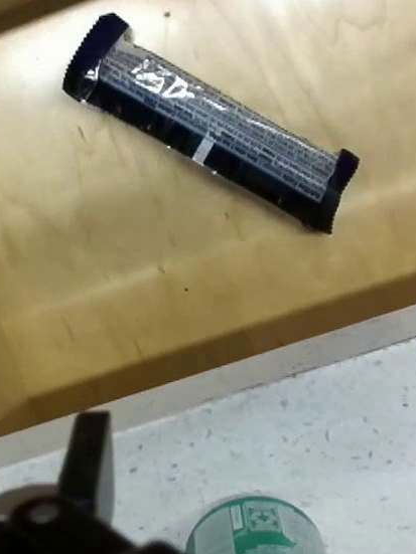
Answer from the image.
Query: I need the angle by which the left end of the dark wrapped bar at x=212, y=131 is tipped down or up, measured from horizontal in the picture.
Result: 29° up
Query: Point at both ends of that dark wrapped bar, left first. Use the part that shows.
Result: x=72, y=53 and x=347, y=207
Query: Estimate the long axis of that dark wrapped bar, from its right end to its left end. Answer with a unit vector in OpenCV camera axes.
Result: [-0.88, -0.46, -0.14]
